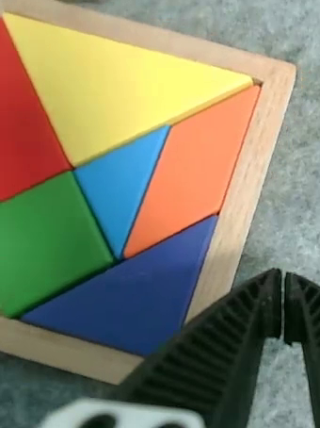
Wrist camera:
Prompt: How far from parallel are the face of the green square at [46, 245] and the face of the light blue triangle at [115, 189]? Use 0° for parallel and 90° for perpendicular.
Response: 3 deg

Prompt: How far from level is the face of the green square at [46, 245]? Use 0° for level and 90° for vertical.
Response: 2 deg

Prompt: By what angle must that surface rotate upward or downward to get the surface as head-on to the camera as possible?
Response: Turn it down by 9 deg

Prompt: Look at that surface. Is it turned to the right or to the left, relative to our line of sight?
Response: Left

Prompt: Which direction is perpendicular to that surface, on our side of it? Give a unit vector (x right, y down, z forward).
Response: [-0.26, -0.21, -0.94]

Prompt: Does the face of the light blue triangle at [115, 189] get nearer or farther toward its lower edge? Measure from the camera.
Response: Nearer

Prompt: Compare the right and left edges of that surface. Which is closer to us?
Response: Right

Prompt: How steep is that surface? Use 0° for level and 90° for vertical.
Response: 1 deg

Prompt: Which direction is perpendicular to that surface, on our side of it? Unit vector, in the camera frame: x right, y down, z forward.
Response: [-0.28, -0.25, -0.93]

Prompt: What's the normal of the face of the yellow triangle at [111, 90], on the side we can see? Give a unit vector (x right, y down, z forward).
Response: [-0.28, -0.23, -0.93]

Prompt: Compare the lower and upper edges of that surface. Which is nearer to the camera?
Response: Lower

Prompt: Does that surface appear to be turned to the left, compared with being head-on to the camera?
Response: Yes

